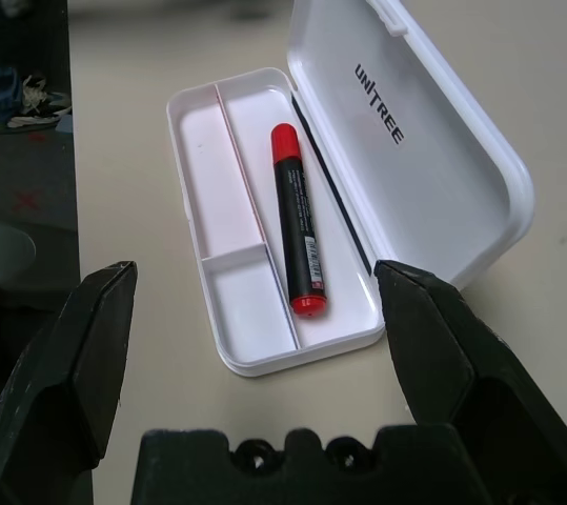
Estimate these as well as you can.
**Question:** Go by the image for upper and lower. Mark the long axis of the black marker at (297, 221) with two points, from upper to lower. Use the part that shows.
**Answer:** (284, 123) and (309, 317)

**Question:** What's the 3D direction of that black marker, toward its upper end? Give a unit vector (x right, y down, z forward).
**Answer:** [-0.09, -0.88, 0.46]

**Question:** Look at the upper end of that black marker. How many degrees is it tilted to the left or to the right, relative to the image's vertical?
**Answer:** 7 degrees to the left

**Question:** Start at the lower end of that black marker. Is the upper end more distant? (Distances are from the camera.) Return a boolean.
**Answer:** true

